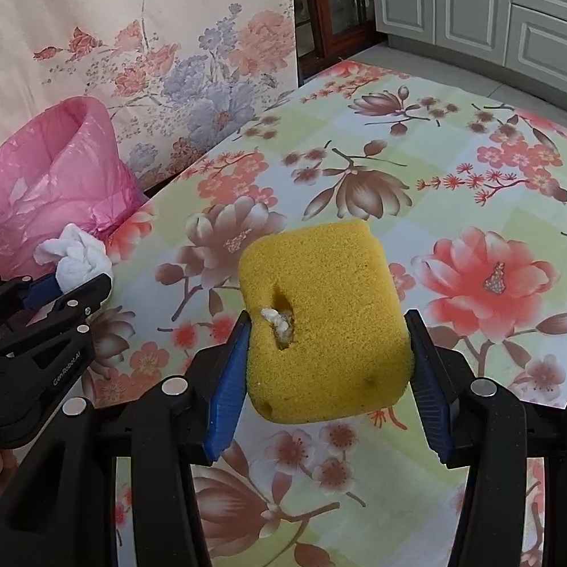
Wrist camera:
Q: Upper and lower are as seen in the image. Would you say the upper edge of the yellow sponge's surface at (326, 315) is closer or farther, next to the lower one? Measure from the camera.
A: farther
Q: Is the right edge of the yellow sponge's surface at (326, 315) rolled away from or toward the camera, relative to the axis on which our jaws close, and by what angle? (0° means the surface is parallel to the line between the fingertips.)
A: 6° toward
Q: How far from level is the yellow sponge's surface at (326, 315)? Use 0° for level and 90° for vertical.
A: 7°
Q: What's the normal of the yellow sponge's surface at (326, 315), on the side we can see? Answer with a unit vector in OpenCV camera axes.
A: (-0.21, -0.40, -0.89)
